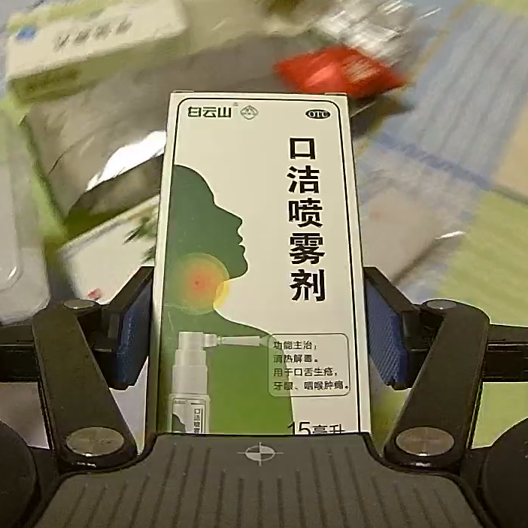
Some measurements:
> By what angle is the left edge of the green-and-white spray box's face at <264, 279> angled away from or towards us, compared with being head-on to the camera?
Towards by 1 deg
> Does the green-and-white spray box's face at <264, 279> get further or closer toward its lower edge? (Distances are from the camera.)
Closer
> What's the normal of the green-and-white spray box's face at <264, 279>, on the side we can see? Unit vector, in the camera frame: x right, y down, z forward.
x=0.01, y=-0.32, z=-0.95
